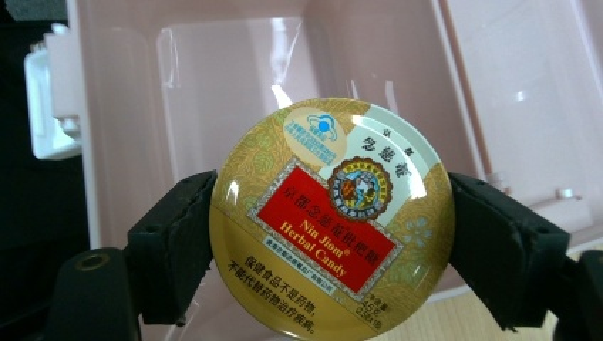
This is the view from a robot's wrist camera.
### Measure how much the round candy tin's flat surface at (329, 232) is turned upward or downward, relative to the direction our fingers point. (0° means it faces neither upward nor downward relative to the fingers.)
upward by 16°

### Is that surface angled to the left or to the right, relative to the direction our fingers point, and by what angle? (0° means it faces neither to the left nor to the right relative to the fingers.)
to the right by 1°

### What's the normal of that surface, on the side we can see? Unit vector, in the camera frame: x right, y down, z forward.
[0.03, 0.03, -1.00]

